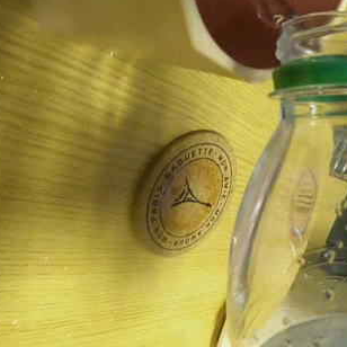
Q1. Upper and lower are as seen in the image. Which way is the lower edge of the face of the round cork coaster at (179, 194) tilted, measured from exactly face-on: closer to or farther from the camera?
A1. Farther

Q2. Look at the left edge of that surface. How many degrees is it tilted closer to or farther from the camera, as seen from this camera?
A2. 46° closer

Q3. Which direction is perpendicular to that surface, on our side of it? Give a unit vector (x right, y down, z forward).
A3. [0.67, 0.25, -0.70]

